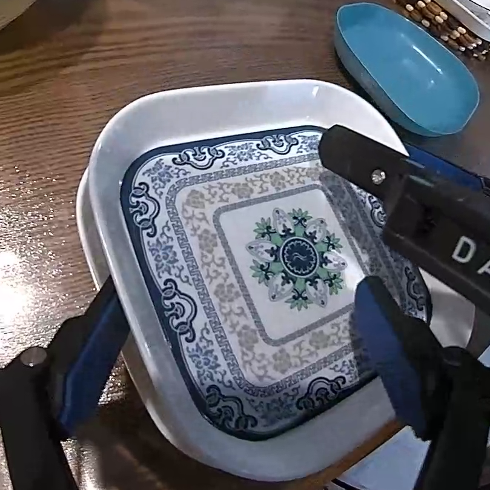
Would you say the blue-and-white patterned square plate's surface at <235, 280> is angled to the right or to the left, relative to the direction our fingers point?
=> Right.
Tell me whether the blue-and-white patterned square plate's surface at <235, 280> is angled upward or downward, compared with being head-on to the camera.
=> Up.
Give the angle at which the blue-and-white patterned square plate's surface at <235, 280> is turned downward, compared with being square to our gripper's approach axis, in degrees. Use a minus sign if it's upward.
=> -41
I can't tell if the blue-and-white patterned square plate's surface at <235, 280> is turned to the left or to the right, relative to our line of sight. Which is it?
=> Right.
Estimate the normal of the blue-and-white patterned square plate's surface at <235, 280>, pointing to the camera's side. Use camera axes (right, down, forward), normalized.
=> [0.33, -0.27, -0.91]
